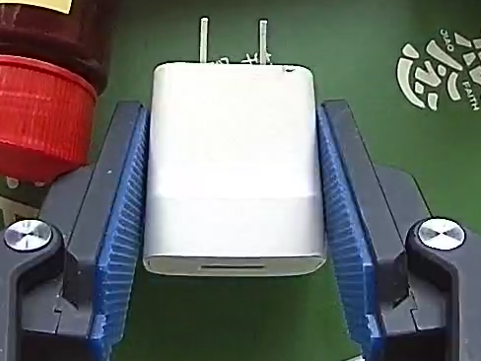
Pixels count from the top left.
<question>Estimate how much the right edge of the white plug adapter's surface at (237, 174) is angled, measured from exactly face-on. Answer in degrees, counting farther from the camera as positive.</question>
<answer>4</answer>
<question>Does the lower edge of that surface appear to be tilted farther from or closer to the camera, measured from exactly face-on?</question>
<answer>Closer</answer>
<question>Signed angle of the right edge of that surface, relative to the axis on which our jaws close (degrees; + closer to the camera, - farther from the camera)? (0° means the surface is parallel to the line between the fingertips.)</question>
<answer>-2</answer>
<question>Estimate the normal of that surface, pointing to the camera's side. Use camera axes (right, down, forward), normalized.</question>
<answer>[0.07, -0.28, -0.96]</answer>
